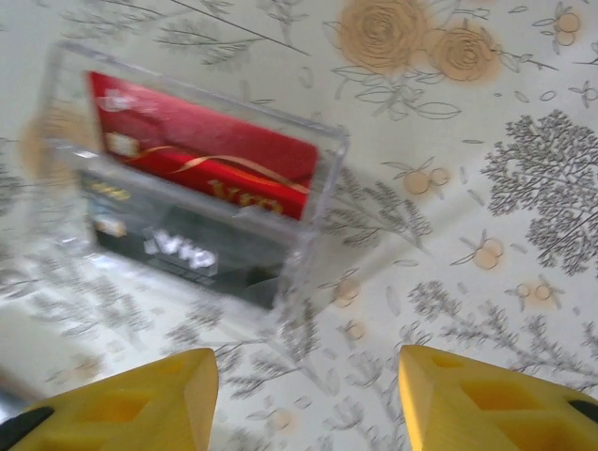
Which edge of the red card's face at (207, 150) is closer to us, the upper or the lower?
upper
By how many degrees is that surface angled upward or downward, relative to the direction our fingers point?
down by 13°
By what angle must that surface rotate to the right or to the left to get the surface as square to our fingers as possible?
turn it right by 15°
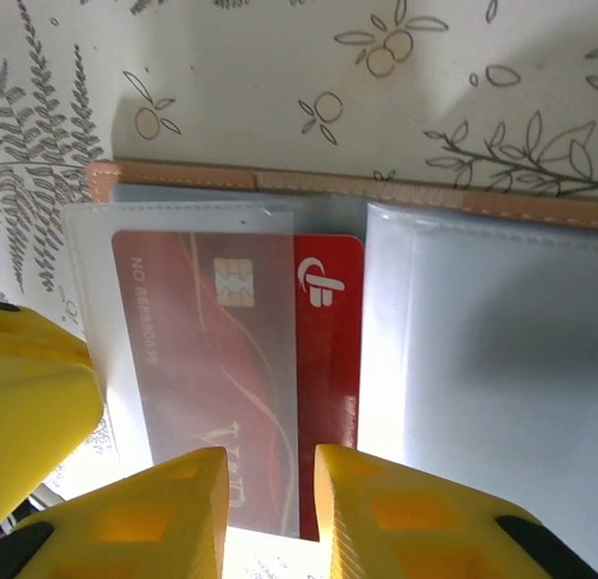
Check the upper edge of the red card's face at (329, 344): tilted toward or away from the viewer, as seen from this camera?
toward
